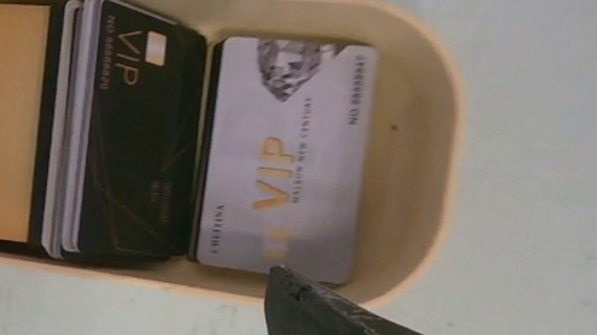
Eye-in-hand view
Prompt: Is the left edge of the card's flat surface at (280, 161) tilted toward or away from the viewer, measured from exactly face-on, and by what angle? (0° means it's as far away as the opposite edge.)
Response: 6 degrees toward

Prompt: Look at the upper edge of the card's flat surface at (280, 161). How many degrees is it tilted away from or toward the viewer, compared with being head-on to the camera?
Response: 4 degrees away

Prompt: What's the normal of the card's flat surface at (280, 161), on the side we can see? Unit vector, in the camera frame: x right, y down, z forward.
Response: x=0.13, y=-0.07, z=-0.99

